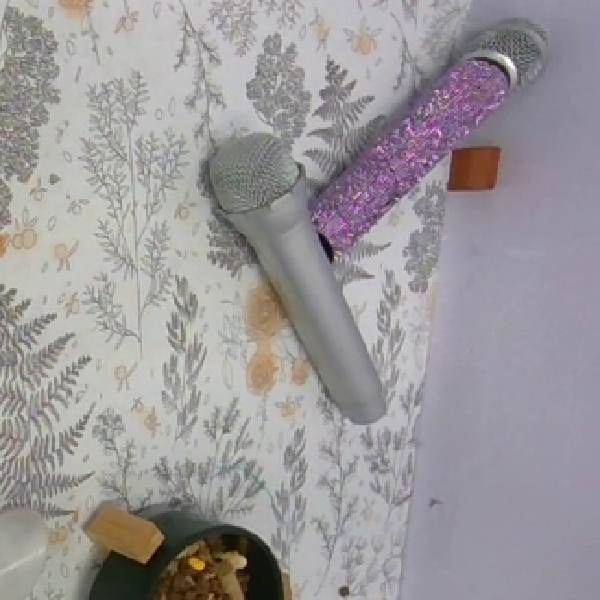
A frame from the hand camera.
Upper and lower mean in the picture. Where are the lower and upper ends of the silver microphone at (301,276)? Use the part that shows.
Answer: (367,421) and (237,135)
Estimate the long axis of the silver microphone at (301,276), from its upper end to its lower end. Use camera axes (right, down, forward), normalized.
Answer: (0.31, 0.71, 0.63)
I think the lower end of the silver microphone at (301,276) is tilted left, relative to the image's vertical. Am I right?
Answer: No
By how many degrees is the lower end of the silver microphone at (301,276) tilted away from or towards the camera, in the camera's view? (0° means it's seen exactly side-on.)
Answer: Away from the camera by 39 degrees
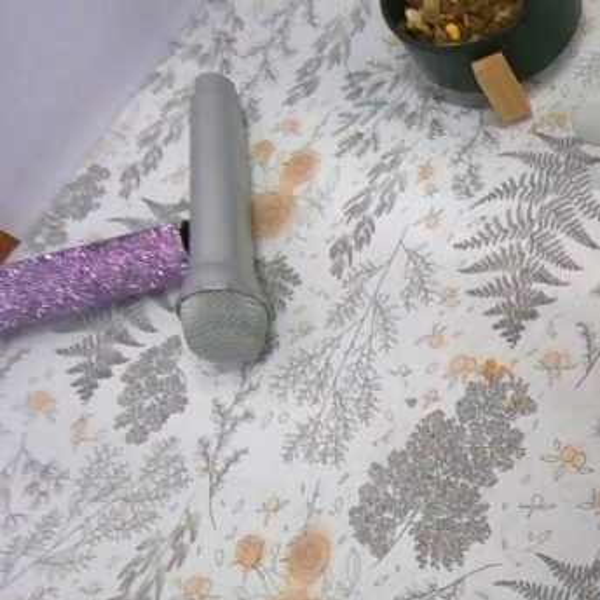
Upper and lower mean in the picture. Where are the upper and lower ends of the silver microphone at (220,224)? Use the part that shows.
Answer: (217,74) and (223,363)
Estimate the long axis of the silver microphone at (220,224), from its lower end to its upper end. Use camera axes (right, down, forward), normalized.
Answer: (-0.02, -0.77, 0.64)
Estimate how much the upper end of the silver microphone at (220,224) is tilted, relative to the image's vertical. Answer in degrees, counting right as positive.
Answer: -1
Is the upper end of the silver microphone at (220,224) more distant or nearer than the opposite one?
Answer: More distant
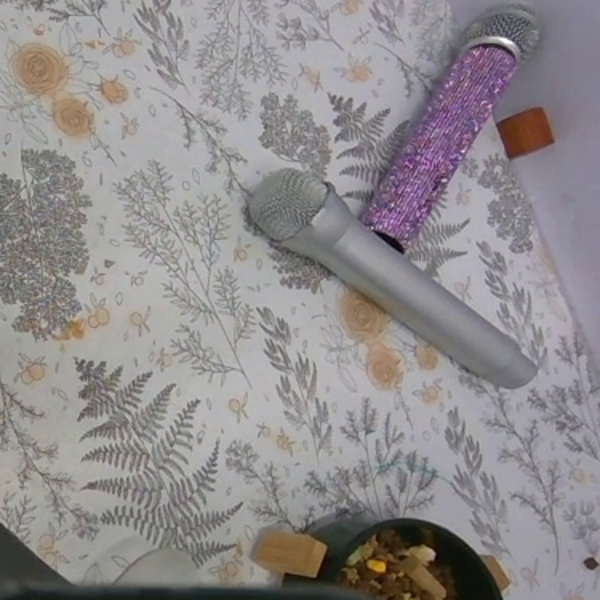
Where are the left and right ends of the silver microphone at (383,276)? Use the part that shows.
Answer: (260,183) and (526,382)
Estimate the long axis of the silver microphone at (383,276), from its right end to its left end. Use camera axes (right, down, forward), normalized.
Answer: (-0.68, -0.56, -0.48)
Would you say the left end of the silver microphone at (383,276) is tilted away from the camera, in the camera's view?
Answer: No
